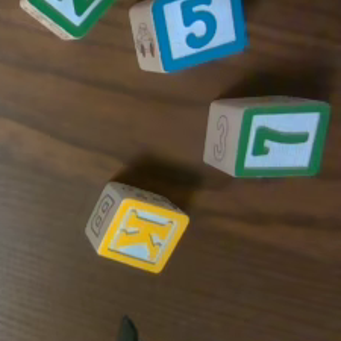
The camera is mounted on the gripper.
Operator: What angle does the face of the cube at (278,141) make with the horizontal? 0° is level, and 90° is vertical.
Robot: 2 degrees.
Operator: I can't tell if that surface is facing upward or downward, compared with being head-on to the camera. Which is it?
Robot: Down.
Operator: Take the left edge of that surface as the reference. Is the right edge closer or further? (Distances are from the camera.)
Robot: Further.
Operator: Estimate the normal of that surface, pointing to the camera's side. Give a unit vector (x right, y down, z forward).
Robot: (0.31, 0.21, -0.93)
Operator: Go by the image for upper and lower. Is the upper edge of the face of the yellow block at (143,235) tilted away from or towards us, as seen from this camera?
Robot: Towards.
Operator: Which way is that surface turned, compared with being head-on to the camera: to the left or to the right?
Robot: Right.
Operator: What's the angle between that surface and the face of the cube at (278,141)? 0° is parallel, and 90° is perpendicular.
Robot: 2 degrees.
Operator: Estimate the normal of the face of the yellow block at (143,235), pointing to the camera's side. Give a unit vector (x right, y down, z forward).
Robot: (0.33, 0.24, -0.91)
